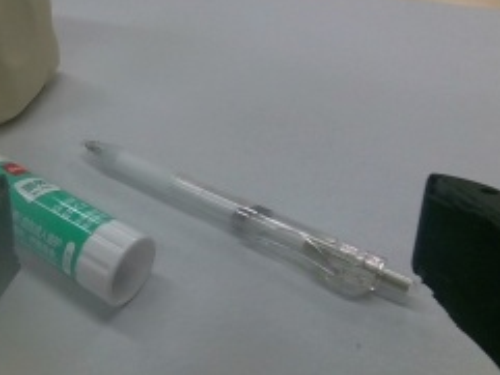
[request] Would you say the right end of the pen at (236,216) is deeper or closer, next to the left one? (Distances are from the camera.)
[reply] Closer.
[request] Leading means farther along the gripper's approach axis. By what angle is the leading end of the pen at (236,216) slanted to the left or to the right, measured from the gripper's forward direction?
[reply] 55° to the left.
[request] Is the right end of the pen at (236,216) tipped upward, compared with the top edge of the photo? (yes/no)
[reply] No.
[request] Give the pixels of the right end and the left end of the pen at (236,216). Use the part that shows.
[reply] (411,296) and (82,146)
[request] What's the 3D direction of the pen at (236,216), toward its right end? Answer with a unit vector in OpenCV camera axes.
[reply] (0.87, 0.36, -0.33)
